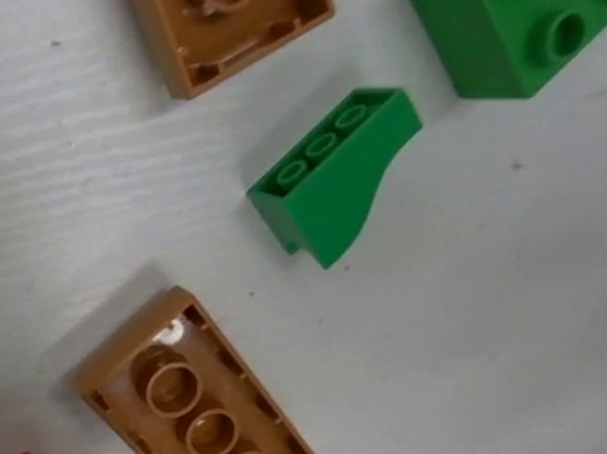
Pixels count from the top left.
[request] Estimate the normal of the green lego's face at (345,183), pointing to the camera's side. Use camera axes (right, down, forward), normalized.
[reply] [0.51, 0.14, -0.85]
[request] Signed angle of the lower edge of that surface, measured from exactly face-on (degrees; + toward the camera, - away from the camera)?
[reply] -7
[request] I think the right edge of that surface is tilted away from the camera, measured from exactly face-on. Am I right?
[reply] Yes
